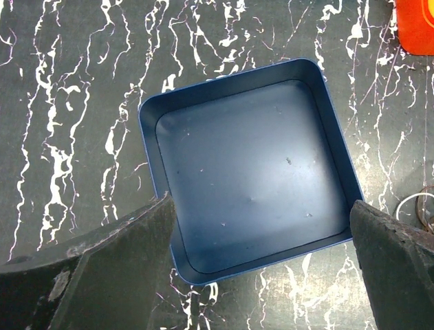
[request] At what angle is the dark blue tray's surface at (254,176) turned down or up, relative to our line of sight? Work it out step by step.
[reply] Normal (right, down, forward): x=-0.12, y=-0.13, z=-0.98
Result: Up by 5°.
